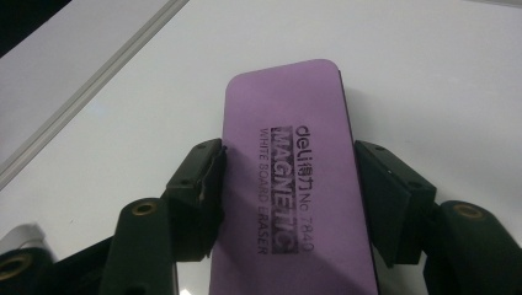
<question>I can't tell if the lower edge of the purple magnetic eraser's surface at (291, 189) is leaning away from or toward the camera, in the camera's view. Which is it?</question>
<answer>Toward</answer>
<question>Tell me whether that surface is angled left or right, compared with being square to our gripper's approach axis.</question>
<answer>Left</answer>
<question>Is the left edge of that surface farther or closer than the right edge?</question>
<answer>Farther</answer>
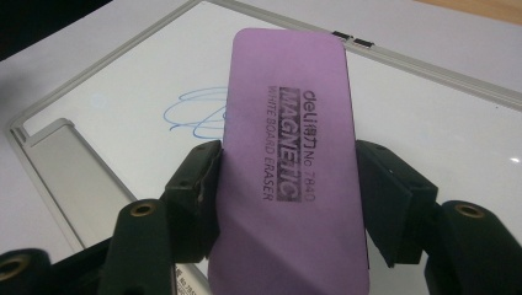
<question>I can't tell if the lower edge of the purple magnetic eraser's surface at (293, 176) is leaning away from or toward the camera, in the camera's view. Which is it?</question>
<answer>Toward</answer>
